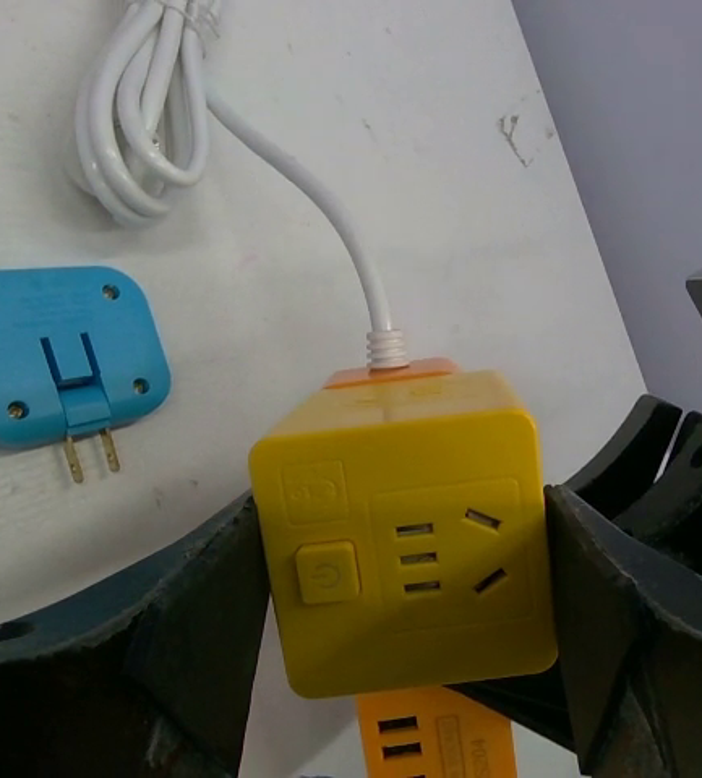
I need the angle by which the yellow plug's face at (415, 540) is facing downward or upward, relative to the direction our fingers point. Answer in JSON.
{"direction": "up", "degrees": 41}
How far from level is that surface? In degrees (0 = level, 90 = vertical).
52°
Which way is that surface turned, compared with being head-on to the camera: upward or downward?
down
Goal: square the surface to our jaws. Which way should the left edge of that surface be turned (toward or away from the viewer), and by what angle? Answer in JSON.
{"turn": "away", "degrees": 1}
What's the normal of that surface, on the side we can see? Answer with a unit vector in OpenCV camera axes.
[-0.12, 0.12, -0.98]
